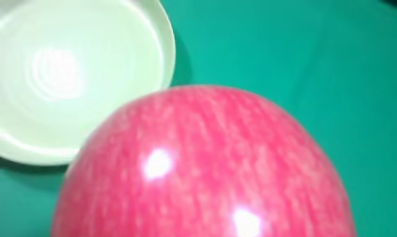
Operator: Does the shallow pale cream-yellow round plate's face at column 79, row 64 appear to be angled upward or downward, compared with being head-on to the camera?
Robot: Up
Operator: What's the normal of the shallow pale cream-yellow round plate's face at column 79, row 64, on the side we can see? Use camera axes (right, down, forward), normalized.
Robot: [0.04, -0.39, -0.92]
